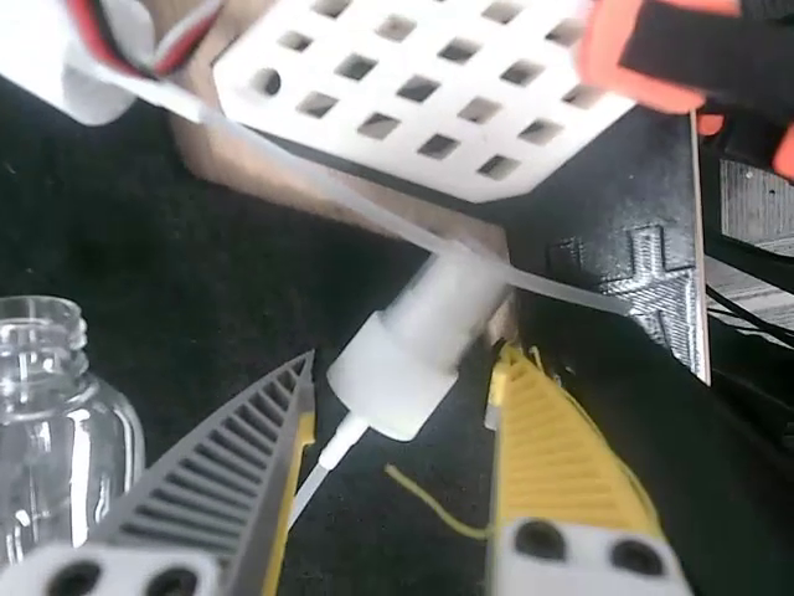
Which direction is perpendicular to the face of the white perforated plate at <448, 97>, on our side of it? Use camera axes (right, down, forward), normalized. (-0.03, 0.36, -0.93)
